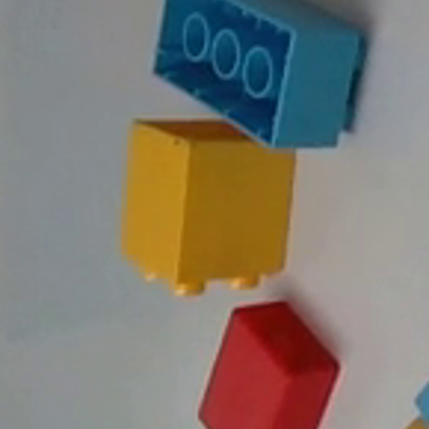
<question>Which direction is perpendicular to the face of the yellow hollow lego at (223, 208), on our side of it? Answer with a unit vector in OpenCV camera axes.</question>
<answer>(0.46, 0.24, -0.85)</answer>
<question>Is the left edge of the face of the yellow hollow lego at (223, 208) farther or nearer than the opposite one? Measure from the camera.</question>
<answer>Nearer</answer>
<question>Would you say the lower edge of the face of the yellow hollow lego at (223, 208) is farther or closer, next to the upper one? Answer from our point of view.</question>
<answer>Farther</answer>
